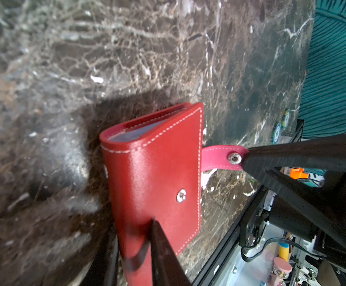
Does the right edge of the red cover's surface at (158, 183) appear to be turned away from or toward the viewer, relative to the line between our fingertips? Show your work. Normal (right, down, forward): [0.80, 0.24, -0.55]
Line between the fingertips: [0.97, -0.01, 0.25]
Result: away from the viewer
